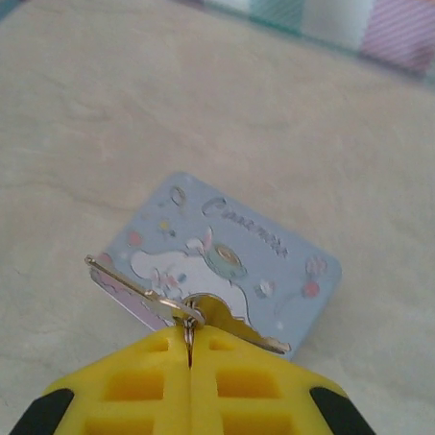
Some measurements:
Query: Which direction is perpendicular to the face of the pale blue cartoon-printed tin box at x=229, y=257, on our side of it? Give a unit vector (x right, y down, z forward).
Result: (-0.08, -0.43, -0.90)
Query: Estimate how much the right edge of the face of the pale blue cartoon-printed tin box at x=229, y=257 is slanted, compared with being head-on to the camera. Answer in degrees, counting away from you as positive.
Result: -3
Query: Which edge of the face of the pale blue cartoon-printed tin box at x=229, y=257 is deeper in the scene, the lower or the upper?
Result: Upper.
